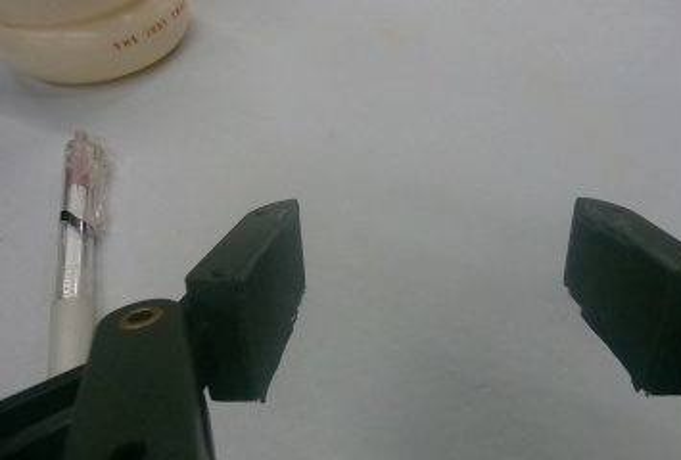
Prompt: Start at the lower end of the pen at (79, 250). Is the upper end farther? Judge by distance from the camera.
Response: Yes

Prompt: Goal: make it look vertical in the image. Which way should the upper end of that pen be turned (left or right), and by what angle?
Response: Turn it left by 6°

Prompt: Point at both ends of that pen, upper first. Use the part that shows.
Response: (91, 134) and (66, 372)

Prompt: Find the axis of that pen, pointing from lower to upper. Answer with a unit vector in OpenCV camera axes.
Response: x=-0.23, y=-0.81, z=0.55

